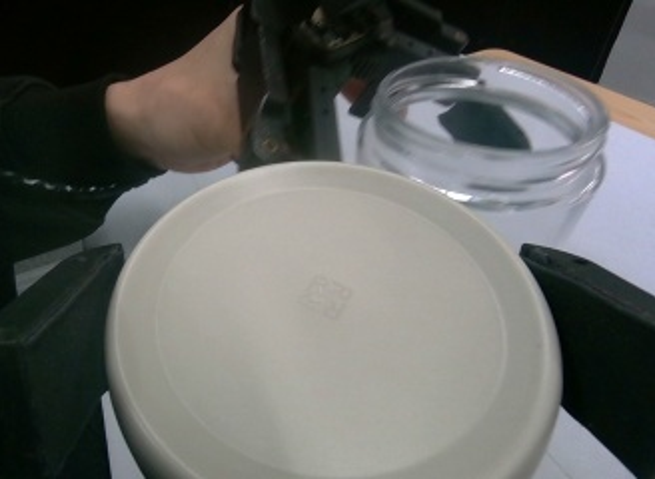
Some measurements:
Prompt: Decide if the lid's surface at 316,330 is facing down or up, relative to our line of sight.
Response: up

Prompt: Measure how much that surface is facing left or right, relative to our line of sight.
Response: right by 5°

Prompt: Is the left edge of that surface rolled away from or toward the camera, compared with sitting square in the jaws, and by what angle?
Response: 0°

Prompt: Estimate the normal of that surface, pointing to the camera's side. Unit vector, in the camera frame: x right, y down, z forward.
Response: [0.10, -0.61, -0.79]

